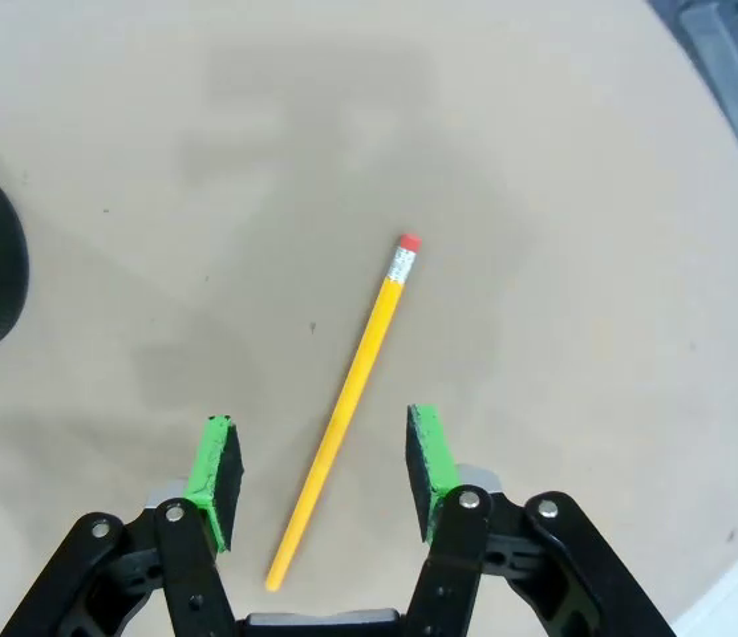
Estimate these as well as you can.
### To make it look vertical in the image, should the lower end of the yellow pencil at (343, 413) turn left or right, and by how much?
turn it right by 22°

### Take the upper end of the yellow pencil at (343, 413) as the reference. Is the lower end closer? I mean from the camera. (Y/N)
N

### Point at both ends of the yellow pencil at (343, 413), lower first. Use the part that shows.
(268, 590) and (411, 234)

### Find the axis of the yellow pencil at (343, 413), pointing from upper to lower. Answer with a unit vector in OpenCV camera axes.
x=-0.34, y=0.90, z=0.27

